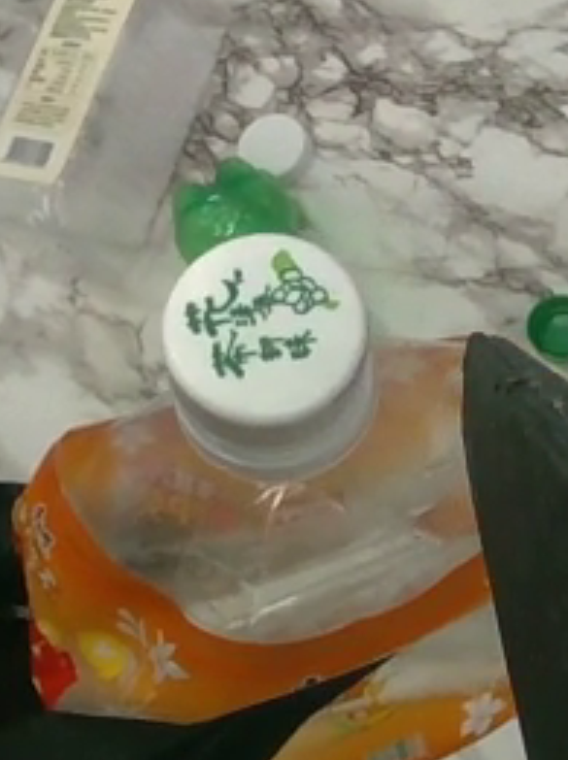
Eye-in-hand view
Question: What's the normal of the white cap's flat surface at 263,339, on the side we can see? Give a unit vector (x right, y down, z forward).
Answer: (-0.03, -0.30, -0.95)

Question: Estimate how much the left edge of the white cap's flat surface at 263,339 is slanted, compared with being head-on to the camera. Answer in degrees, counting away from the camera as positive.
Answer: 3

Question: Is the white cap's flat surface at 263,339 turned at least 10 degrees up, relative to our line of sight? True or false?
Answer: true

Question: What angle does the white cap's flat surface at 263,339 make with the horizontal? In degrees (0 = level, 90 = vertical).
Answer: 18 degrees

